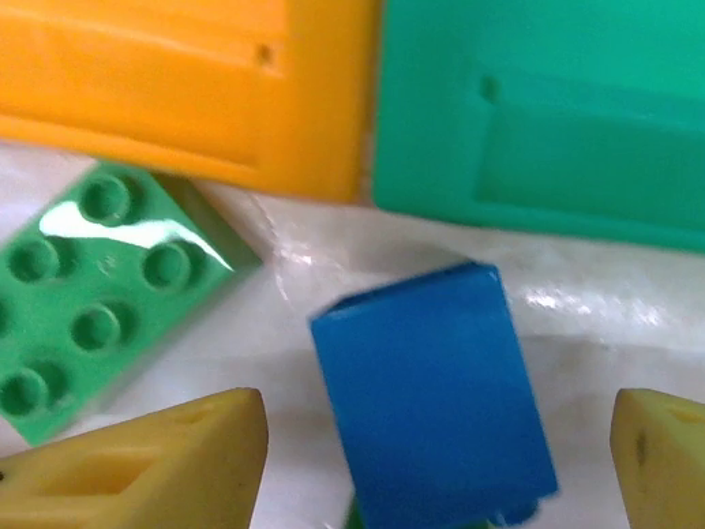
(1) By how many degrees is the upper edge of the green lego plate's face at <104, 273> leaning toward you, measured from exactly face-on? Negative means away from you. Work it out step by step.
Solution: Normal (right, down, forward): x=-0.10, y=0.05, z=-0.99
Result: 3
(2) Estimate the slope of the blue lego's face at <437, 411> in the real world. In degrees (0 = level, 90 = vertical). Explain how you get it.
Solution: Normal (right, down, forward): x=-0.13, y=0.11, z=-0.98
Up: x=-0.12, y=0.08, z=-0.99
Result: 2 degrees.
